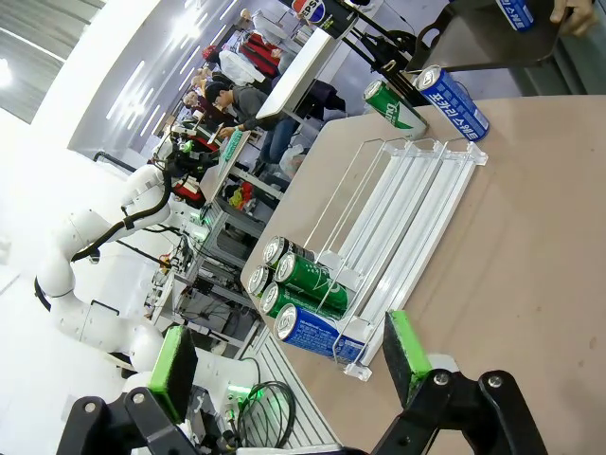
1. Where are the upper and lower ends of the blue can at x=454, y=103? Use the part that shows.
x=423, y=70 and x=484, y=137
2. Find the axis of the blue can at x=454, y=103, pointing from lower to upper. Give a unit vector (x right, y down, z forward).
[-0.79, -0.49, -0.37]
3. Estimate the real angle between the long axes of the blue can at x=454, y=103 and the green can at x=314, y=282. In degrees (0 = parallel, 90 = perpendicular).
4 degrees
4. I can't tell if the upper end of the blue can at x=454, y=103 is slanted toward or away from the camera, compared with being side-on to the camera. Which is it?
toward
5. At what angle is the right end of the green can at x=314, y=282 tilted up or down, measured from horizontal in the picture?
down by 31 degrees
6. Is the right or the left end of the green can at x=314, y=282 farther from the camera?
right
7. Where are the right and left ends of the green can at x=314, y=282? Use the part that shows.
x=349, y=303 and x=279, y=261
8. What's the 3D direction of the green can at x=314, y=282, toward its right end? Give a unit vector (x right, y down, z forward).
[0.75, 0.51, 0.42]
